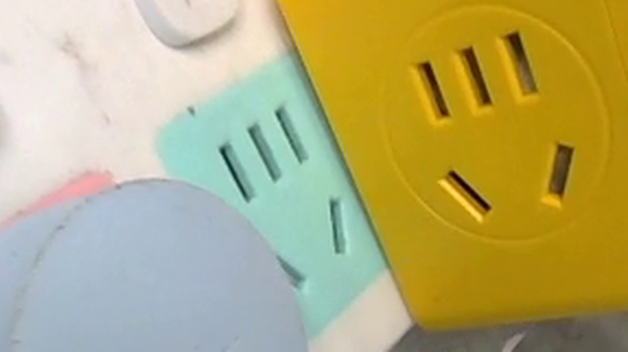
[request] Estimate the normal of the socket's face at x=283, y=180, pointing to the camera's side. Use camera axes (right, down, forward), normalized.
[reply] (0.71, -0.18, -0.68)
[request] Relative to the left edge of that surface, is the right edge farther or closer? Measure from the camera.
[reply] Farther.
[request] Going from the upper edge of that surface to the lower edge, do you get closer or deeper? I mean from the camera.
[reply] Closer.
